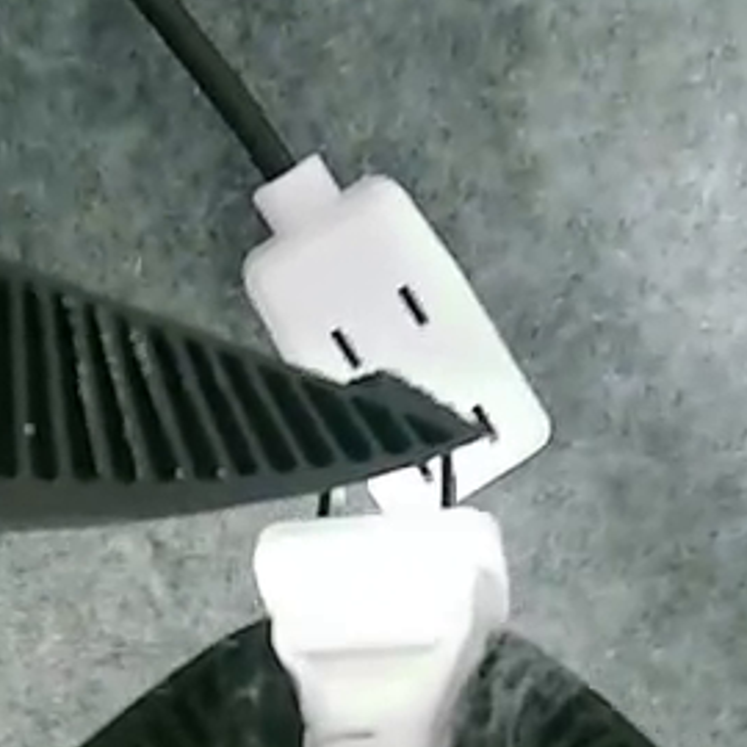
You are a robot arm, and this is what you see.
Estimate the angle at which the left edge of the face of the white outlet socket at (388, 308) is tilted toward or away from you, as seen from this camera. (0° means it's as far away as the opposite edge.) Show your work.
Normal (right, down, forward): [0.08, 0.16, -0.98]
Result: Toward by 5 deg.
